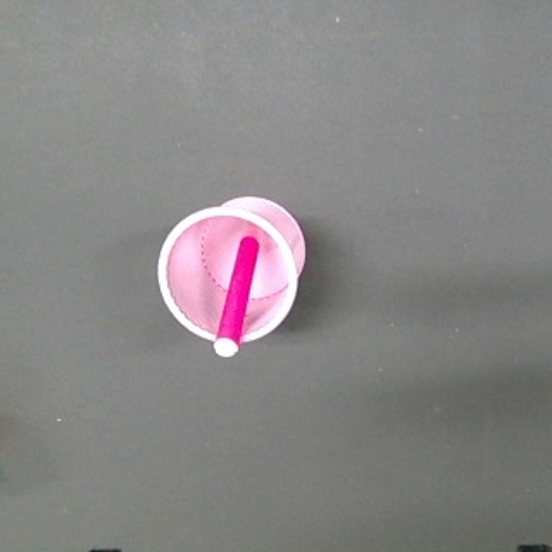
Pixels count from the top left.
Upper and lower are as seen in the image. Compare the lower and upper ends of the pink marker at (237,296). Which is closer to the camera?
lower
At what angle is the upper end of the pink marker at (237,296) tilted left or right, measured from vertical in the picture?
13 degrees right
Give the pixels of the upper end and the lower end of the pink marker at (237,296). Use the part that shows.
(251,236) and (224,356)
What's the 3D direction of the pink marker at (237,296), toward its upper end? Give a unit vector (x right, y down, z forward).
[0.14, -0.74, 0.65]
